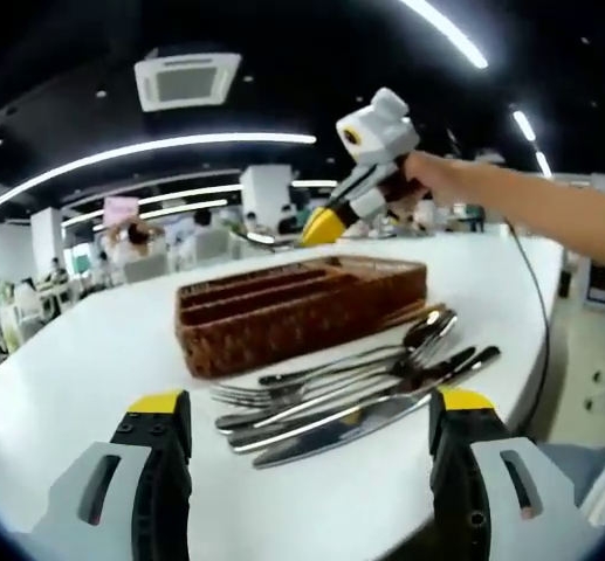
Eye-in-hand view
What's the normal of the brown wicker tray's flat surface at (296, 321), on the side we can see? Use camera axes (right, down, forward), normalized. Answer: (0.45, 0.03, -0.89)
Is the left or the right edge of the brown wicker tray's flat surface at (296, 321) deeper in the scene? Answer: the right edge
